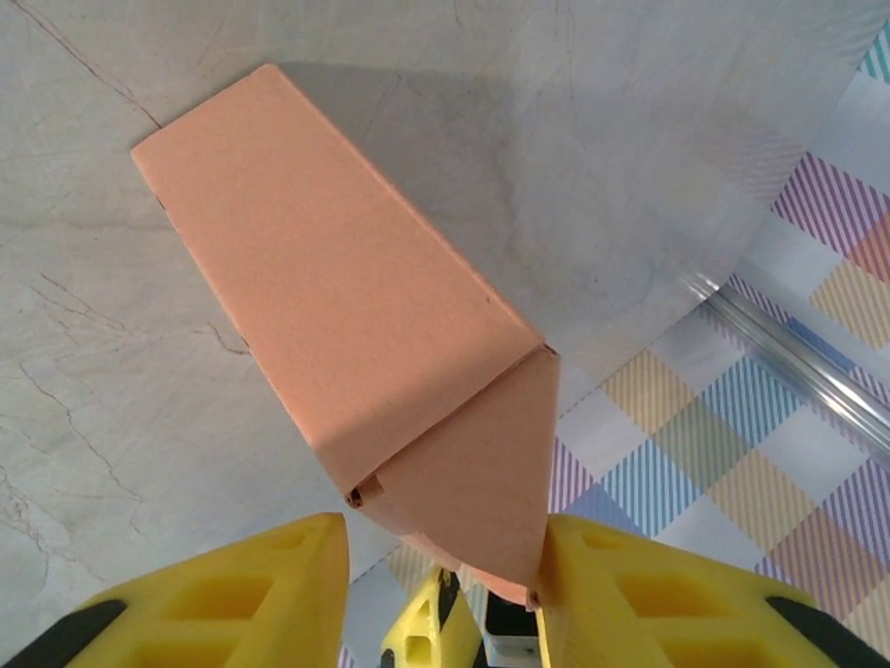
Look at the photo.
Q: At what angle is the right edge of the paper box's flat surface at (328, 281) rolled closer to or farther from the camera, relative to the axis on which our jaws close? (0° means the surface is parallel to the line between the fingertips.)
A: 9 deg closer
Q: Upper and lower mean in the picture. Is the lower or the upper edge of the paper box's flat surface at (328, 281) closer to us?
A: lower
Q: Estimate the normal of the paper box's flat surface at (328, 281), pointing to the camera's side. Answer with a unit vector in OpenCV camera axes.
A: [-0.15, -0.43, -0.89]
